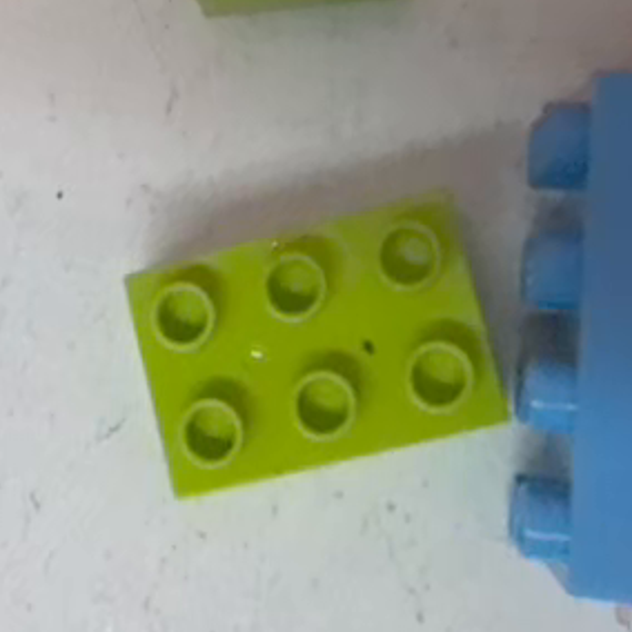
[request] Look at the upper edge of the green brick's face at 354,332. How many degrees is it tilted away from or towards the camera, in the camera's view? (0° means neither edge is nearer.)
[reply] Away from the camera by 2°.
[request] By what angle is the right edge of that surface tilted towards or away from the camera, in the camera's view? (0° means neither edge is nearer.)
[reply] Towards the camera by 1°.
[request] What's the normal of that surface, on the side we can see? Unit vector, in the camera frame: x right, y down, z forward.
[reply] x=-0.04, y=-0.04, z=-1.00
